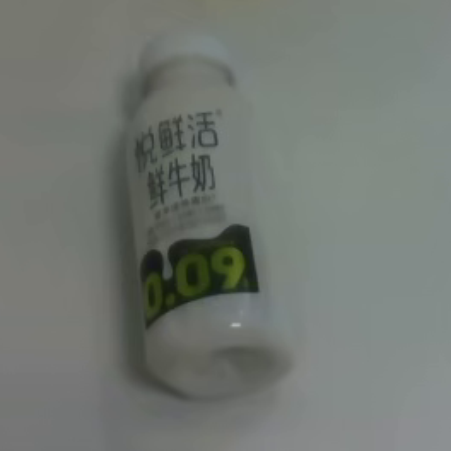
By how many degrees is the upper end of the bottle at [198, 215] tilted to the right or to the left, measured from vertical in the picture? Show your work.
Ends: upper [186, 33]; lower [210, 398]
Result: left by 4 deg
